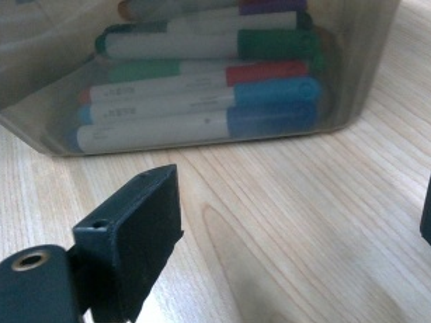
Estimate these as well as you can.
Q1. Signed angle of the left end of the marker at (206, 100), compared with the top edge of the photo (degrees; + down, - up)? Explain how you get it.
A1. Ends: left (78, 117); right (320, 86)
Result: 7

